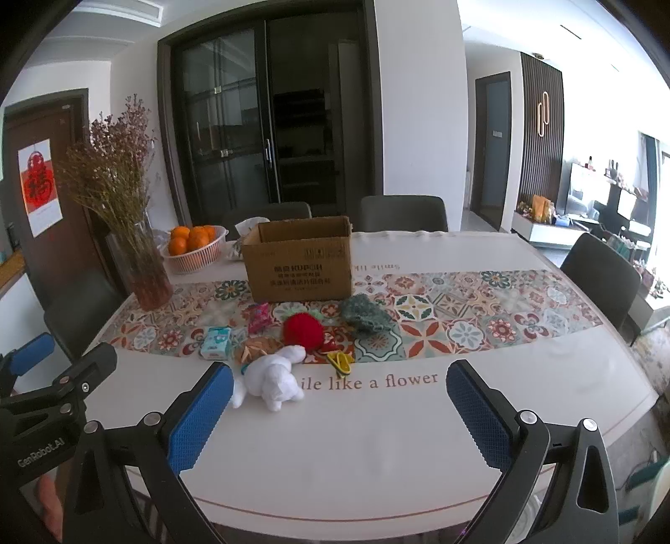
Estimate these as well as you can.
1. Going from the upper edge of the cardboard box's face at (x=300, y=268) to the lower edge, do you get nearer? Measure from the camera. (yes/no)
no
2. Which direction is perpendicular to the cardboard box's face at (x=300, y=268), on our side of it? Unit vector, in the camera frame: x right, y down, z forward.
x=-0.01, y=0.50, z=-0.87
